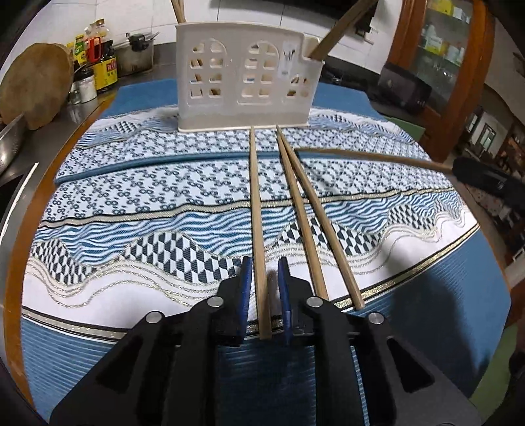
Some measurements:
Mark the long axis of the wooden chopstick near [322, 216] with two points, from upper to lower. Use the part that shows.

[275, 126] and [360, 309]

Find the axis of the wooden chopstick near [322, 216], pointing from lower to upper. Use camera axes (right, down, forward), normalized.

x=-0.23, y=-0.80, z=0.56

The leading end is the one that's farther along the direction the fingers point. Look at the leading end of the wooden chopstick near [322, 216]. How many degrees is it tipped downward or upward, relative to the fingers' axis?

Upward by 39 deg

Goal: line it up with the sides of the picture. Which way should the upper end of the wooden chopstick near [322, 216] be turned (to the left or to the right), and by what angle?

Turn it to the right by 25 deg

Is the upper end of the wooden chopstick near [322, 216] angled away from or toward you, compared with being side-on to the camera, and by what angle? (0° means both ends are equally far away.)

Away from me by 36 deg

